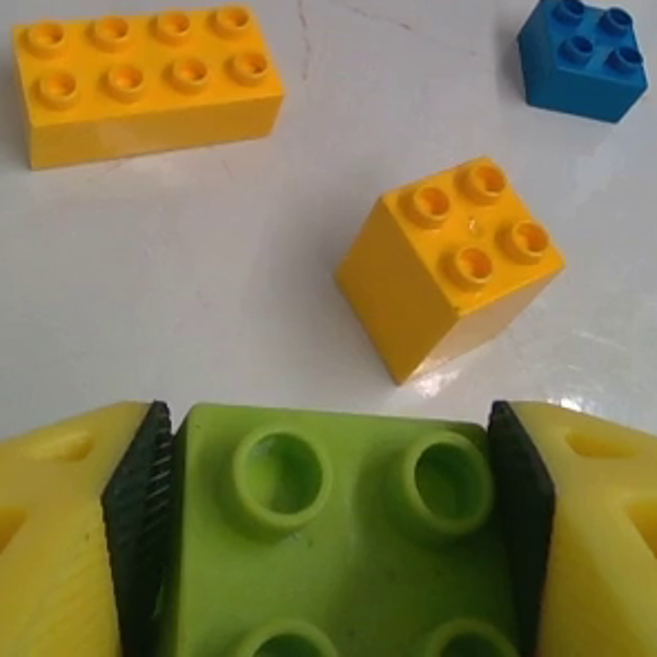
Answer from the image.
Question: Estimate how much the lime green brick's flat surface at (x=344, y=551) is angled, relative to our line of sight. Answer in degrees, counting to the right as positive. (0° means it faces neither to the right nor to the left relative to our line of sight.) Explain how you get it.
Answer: Normal (right, down, forward): x=0.25, y=-0.36, z=-0.90
Result: 16

